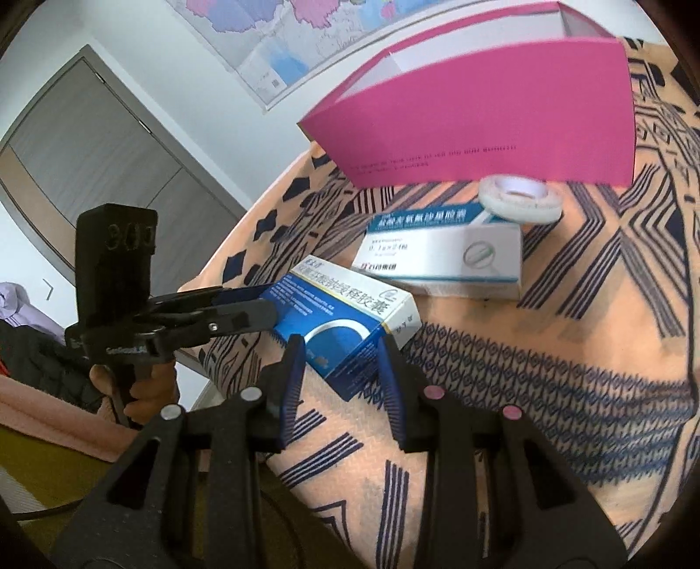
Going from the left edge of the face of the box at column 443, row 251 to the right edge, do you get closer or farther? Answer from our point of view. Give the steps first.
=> Normal (right, down, forward): [-0.55, -0.54, -0.64]
Result: closer
